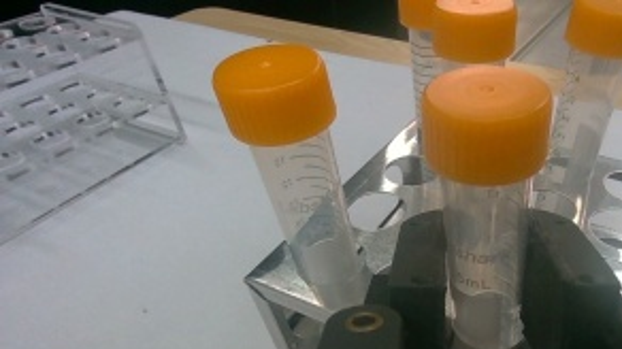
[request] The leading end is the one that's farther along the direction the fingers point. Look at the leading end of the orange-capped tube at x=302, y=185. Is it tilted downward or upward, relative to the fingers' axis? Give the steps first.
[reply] Ends: lower x=338, y=309; upper x=262, y=46
Axis, upper to lower (right, down, forward): [0.18, 0.77, 0.61]
Fingers: [0.27, -0.15, 0.95]
Result: Down
